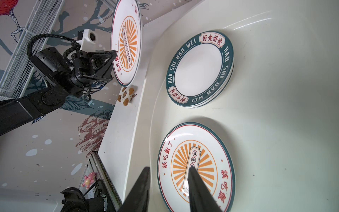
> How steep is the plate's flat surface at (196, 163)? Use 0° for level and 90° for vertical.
2°
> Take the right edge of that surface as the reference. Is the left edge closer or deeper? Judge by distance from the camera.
Deeper
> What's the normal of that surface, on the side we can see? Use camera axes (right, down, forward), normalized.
x=-0.69, y=-0.25, z=-0.67
